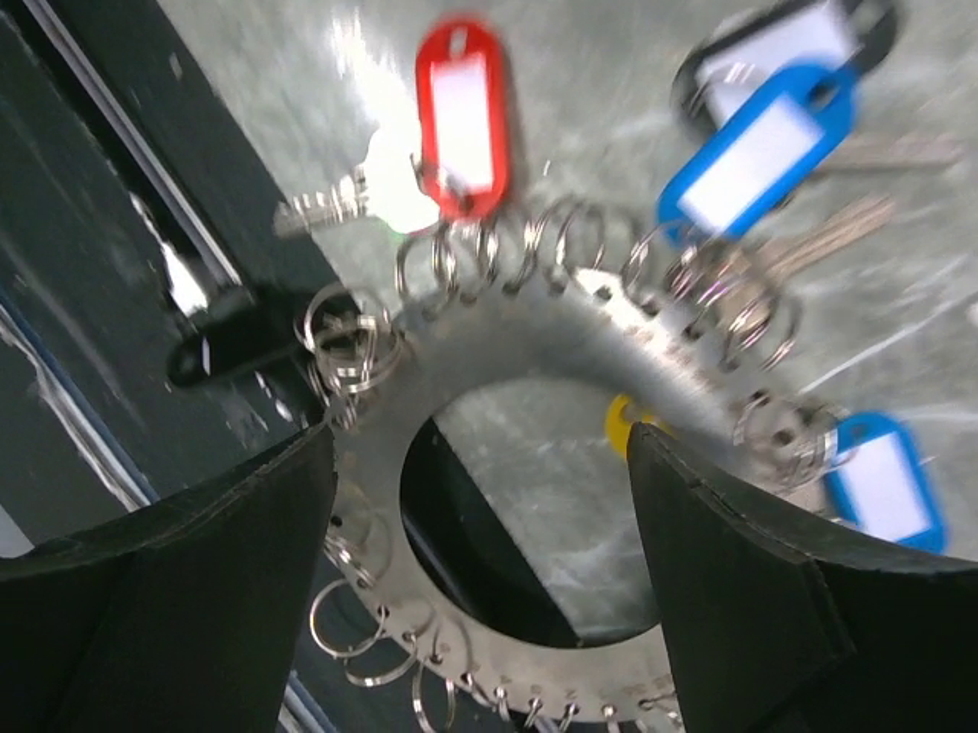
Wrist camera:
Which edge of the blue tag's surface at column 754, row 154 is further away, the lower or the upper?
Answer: the lower edge
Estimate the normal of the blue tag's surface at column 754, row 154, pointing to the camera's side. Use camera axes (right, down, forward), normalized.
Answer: x=-0.17, y=0.51, z=-0.84
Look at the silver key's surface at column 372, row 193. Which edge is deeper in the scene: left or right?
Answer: the left edge
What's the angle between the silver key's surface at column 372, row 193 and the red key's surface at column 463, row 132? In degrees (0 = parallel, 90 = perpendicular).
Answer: 8 degrees
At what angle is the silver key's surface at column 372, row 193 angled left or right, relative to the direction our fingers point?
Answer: left by 13 degrees
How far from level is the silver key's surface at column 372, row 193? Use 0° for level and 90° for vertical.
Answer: 1 degree
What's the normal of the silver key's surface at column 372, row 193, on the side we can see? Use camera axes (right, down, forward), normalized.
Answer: x=-0.22, y=0.25, z=-0.94
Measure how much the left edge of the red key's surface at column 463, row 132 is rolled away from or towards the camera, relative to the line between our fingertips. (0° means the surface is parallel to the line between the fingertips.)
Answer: away from the camera by 13 degrees
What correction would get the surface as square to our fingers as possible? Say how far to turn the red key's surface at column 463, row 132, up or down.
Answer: turn it down by 43 degrees
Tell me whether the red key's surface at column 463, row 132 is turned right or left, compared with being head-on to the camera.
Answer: left
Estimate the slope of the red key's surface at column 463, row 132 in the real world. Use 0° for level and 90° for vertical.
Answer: 8 degrees
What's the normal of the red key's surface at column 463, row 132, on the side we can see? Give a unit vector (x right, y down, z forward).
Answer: x=-0.25, y=0.12, z=-0.96
